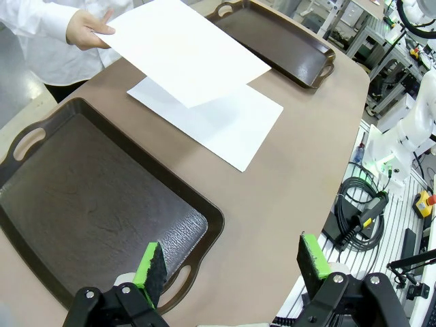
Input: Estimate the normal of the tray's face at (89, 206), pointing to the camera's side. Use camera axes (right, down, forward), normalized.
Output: (0.22, -0.43, -0.87)
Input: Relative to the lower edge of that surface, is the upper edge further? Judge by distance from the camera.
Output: yes
